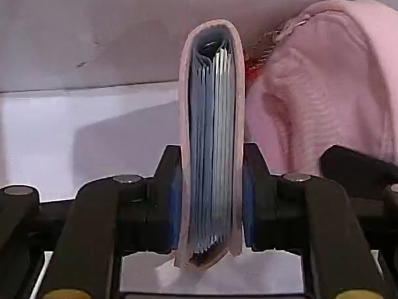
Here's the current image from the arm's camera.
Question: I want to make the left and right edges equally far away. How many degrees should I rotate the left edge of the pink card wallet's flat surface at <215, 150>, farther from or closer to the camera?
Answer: Turn it closer to the camera by 4°.

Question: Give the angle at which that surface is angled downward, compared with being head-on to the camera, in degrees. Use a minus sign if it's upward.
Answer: -4

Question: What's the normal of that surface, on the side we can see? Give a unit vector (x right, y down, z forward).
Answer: [-0.09, -0.07, -0.99]

